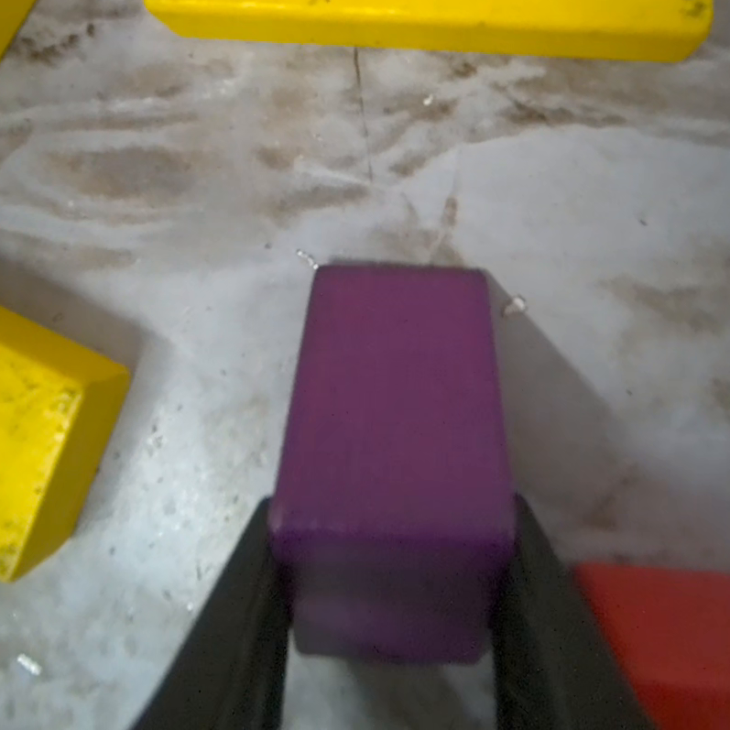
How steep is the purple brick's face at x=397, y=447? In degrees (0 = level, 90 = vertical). 41 degrees
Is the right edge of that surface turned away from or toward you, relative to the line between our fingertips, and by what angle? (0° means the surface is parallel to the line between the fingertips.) Away from me by 1 degree
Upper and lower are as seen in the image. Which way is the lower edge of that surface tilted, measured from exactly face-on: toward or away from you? Toward me
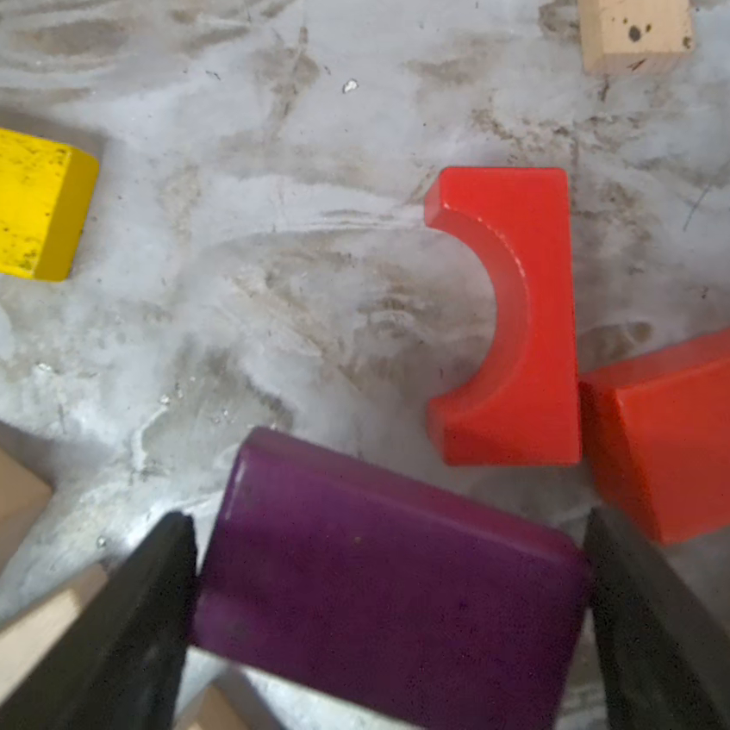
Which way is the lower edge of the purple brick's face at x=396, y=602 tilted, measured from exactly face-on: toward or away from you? Away from me
